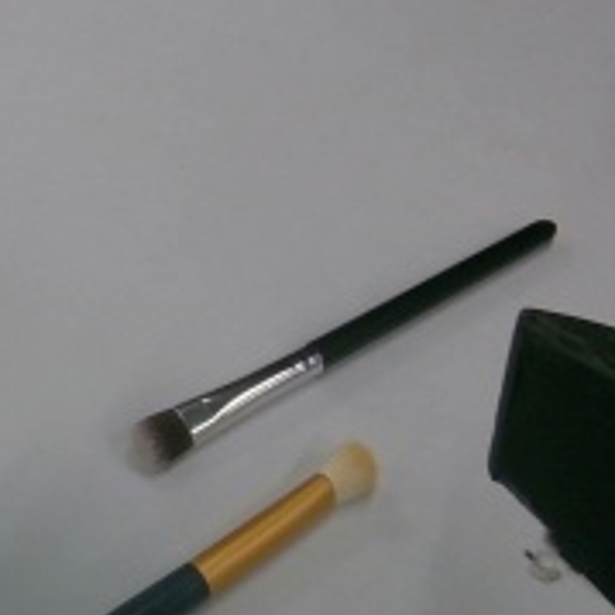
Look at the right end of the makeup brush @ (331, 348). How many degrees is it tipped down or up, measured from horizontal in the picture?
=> Up by 29°
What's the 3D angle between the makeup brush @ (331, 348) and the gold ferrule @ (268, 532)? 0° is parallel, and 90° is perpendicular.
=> 2°
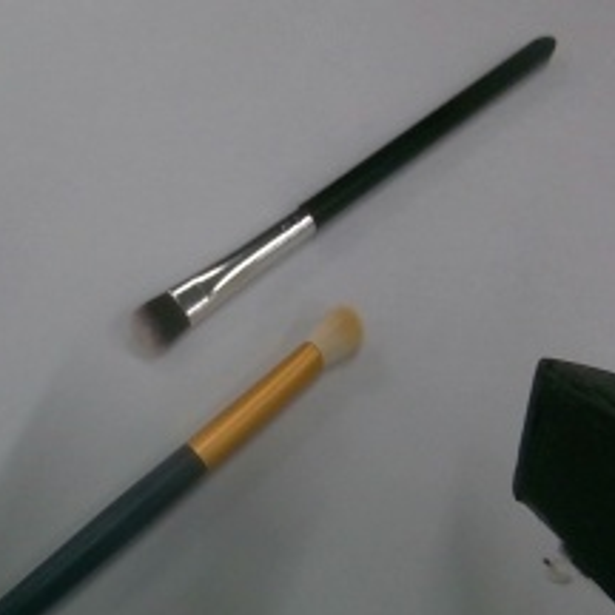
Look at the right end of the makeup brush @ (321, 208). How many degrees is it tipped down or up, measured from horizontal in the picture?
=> Up by 36°
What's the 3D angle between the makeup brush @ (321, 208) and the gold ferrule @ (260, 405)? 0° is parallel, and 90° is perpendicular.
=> 2°
